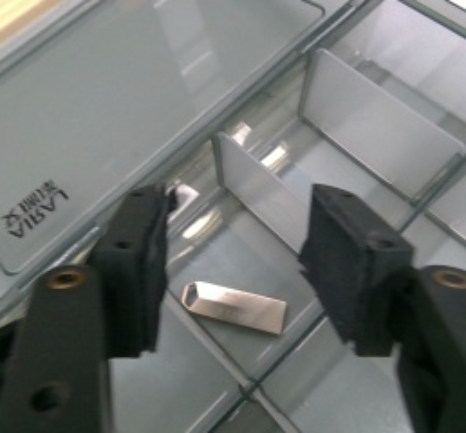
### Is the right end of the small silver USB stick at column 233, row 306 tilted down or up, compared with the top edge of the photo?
Down

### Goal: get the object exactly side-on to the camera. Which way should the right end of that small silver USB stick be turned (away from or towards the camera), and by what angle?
Turn it away from the camera by 9 degrees

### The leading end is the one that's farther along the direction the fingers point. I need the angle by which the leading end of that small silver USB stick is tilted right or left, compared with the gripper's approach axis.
Left by 73 degrees

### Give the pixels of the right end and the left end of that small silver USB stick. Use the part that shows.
column 284, row 319 and column 183, row 293

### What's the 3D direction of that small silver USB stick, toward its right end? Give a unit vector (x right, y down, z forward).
(0.96, 0.19, -0.20)

